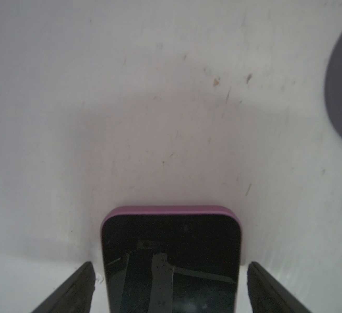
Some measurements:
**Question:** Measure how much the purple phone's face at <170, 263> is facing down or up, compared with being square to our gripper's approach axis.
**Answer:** 13 degrees up

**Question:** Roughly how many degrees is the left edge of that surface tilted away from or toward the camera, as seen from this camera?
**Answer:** 0 degrees

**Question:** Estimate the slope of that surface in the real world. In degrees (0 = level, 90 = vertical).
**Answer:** 1 degree

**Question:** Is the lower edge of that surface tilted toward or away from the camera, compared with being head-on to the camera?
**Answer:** away

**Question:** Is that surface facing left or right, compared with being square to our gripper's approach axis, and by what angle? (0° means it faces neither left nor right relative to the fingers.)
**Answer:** 1 degree left

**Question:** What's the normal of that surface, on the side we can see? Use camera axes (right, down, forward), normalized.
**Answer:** [0.01, 0.16, -0.99]

